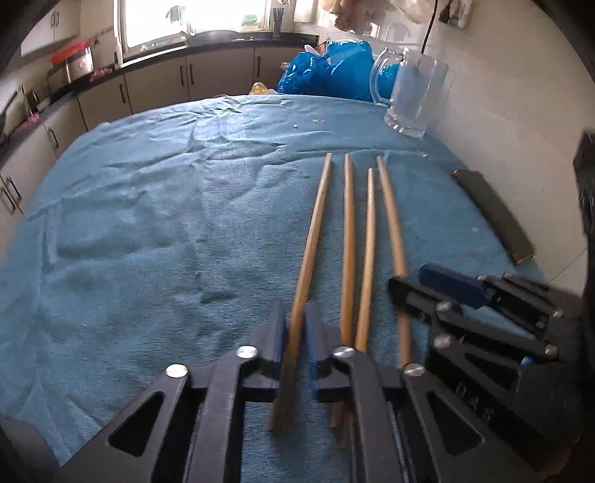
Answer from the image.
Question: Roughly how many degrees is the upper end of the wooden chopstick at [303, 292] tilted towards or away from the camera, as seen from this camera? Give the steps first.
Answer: Ends: upper [327, 152]; lower [274, 430]
Axis, lower to upper (right, down, forward): [0.18, -0.79, 0.59]
Result: 37 degrees away from the camera.

